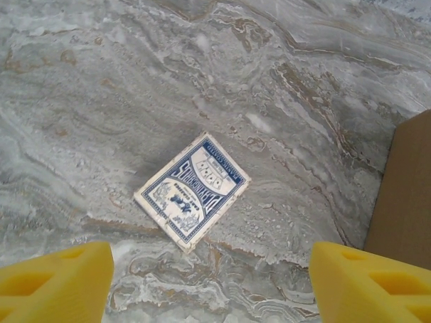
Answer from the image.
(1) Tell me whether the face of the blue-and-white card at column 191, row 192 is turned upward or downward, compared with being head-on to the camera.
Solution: up
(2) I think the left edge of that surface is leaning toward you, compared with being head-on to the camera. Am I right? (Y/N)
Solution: Y
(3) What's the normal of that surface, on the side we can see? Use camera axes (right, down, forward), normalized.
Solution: [0.35, -0.26, -0.90]
